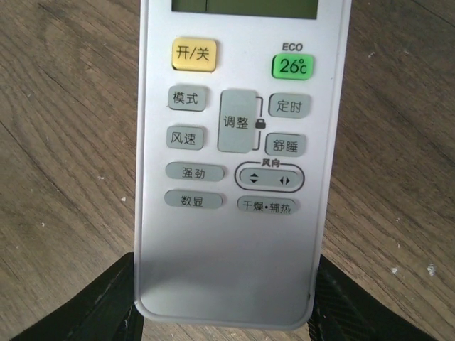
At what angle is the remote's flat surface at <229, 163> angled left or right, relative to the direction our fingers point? 0°.
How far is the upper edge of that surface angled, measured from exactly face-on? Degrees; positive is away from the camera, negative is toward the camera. -6
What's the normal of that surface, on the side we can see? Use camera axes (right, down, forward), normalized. [-0.01, 0.13, -0.99]
